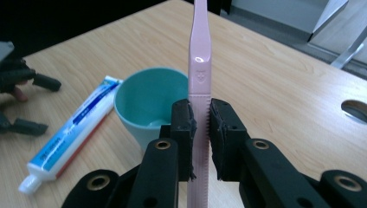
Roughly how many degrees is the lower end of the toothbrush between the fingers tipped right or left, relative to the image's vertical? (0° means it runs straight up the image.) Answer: 0°.
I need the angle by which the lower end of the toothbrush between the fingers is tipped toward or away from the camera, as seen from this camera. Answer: Away by 8°.
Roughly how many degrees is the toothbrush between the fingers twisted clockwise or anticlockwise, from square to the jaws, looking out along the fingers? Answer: Anticlockwise by 1°.
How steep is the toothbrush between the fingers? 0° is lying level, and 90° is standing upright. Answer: 45°.
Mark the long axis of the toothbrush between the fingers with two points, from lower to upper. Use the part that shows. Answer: (x=200, y=207) and (x=200, y=0)
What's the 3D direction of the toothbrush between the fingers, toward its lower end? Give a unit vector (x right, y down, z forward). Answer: [0.01, 0.99, 0.11]
